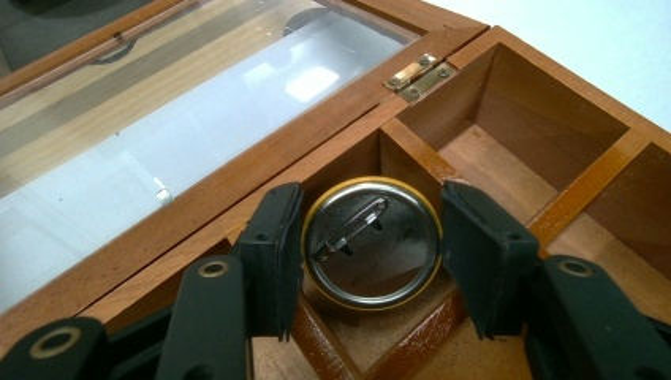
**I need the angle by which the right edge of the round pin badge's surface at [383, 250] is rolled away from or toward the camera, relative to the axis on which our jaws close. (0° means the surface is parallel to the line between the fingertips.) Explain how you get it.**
Normal (right, down, forward): x=-0.05, y=0.10, z=-0.99
Line between the fingertips: x=1.00, y=0.00, z=0.00
Result: toward by 3°

